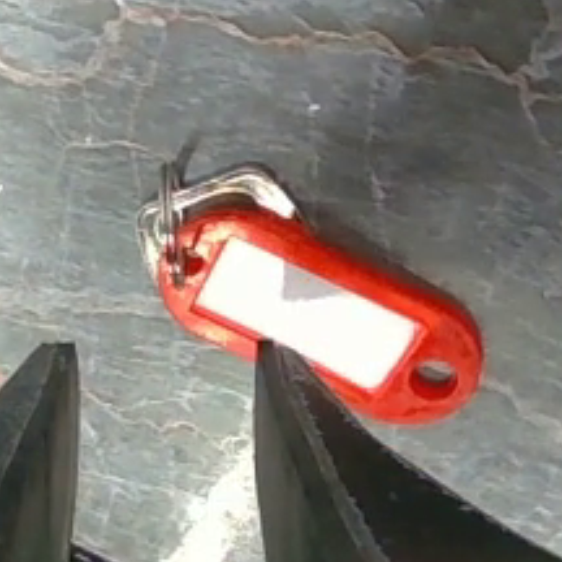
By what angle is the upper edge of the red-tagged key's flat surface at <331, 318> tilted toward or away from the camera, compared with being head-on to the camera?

Toward by 33 degrees

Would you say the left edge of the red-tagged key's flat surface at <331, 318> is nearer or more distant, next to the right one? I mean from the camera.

More distant

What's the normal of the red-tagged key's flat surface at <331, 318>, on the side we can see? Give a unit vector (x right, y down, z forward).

x=-0.18, y=0.51, z=-0.84

